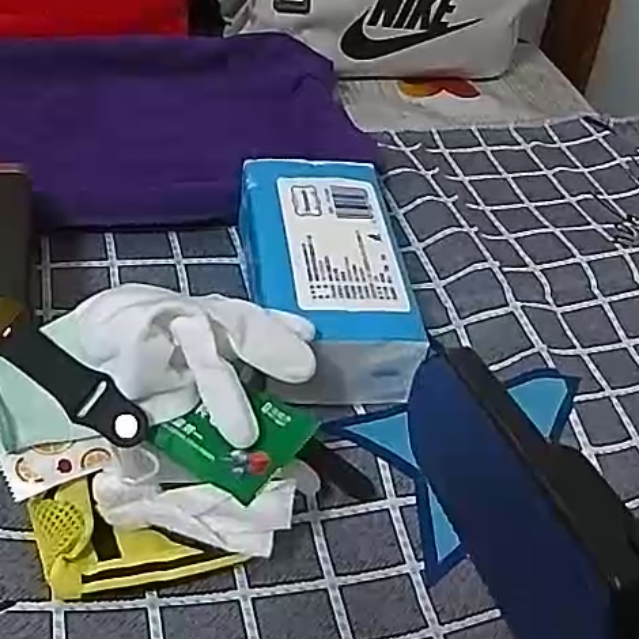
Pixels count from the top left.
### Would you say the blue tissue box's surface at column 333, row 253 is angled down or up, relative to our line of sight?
up

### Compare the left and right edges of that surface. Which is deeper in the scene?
right

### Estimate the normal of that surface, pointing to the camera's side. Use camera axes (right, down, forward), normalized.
x=0.19, y=-0.67, z=-0.72

